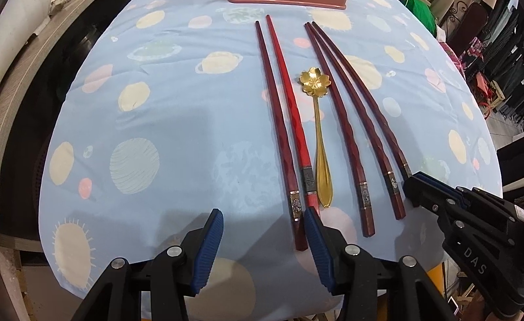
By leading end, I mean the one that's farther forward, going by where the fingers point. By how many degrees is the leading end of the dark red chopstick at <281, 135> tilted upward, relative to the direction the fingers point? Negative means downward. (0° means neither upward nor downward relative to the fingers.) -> 54
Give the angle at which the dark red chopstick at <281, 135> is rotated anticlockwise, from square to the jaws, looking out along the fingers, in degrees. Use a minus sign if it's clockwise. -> 10
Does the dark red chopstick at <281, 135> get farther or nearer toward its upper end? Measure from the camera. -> farther
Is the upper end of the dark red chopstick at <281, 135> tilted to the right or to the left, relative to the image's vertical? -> to the left
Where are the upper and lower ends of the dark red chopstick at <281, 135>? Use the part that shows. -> <256, 21> and <302, 251>
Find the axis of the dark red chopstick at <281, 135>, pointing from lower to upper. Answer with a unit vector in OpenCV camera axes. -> x=-0.13, y=-0.93, z=0.34
